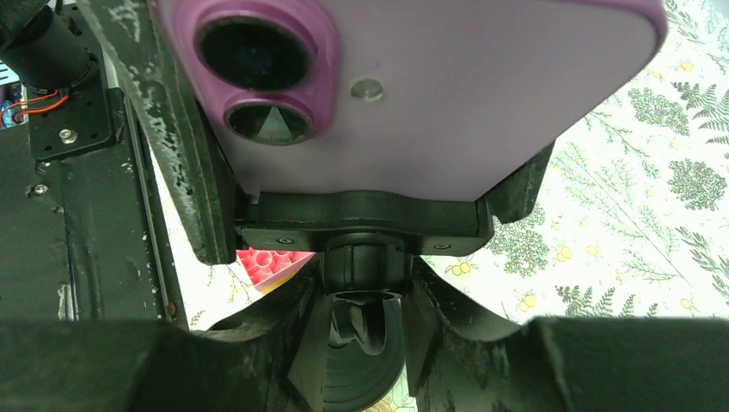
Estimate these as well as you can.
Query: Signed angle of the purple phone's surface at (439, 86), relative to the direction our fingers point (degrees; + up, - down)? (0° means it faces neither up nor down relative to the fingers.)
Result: -19
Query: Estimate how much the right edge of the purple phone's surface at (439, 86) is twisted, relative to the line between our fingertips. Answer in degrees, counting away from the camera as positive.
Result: 0
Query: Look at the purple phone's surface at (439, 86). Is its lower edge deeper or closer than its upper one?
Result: Deeper.
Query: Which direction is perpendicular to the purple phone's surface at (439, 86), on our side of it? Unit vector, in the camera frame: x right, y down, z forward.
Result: x=0.00, y=0.93, z=-0.37
